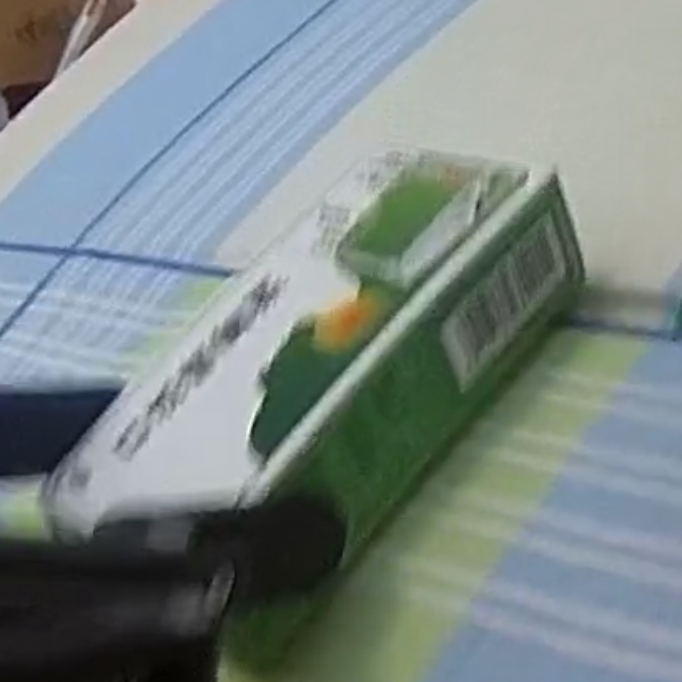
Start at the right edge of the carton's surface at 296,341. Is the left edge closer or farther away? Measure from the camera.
Farther away.
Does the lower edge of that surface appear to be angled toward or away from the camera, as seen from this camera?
Toward the camera.
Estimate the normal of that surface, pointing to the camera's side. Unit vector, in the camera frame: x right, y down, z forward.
(-0.35, -0.73, -0.59)
